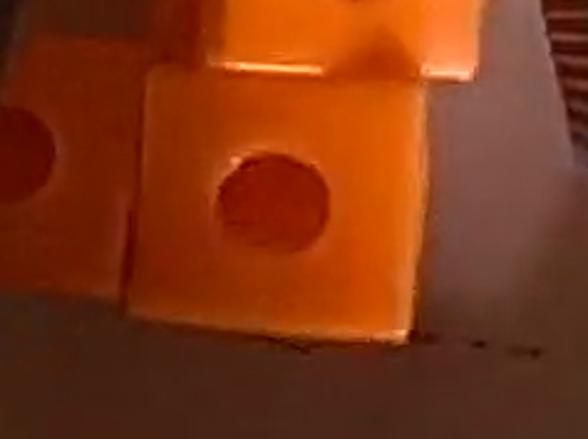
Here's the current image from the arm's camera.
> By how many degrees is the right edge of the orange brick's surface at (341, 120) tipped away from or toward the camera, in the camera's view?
9 deg away
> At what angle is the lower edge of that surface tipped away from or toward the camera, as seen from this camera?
12 deg away
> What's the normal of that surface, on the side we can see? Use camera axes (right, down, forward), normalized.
(0.13, 0.27, -0.96)
